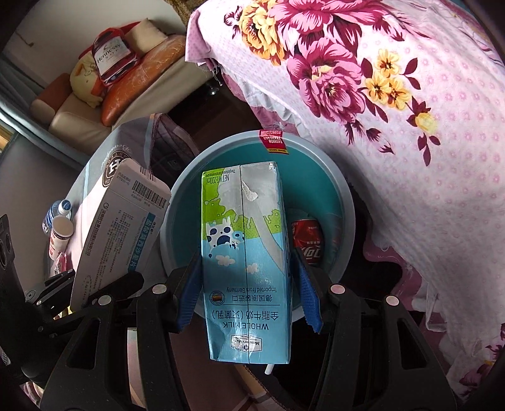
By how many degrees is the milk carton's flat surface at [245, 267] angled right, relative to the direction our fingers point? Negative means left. -15
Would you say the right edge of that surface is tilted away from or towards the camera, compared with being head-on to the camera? towards
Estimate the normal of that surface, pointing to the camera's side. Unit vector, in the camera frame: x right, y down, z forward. [-0.21, -0.26, -0.94]
